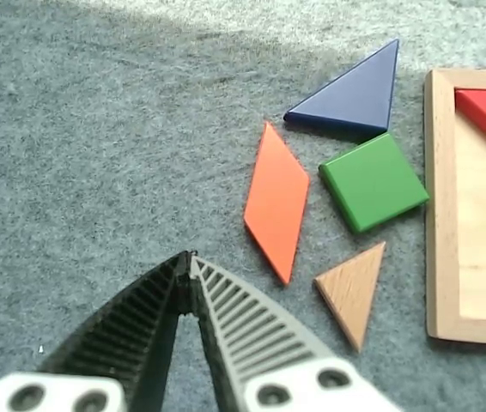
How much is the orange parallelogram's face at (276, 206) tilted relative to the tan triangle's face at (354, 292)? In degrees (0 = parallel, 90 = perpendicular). 1°.
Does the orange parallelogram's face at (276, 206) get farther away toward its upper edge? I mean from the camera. Yes.
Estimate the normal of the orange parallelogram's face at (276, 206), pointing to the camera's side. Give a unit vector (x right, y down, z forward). [-0.01, -0.18, -0.98]
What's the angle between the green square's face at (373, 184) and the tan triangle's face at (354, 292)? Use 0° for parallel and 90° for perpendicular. 1°.
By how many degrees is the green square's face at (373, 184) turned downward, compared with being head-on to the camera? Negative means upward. -15
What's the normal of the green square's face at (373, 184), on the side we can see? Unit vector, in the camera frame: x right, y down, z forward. [0.00, -0.19, -0.98]
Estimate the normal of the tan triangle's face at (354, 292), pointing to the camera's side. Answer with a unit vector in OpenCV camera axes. [0.02, -0.19, -0.98]
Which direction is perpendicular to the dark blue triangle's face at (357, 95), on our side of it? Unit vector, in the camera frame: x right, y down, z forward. [0.01, -0.19, -0.98]
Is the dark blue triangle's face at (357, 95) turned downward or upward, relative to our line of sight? Up.
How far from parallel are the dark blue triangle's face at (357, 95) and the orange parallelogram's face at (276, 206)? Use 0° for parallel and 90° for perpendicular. 1°.
